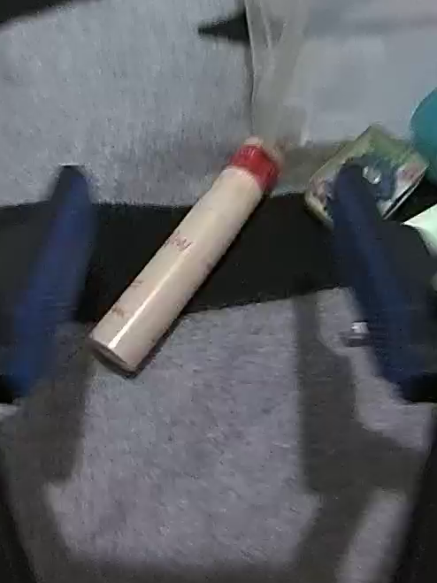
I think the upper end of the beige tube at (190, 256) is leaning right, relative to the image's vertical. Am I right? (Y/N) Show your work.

Ends: upper (271, 149); lower (105, 359)
Result: Y

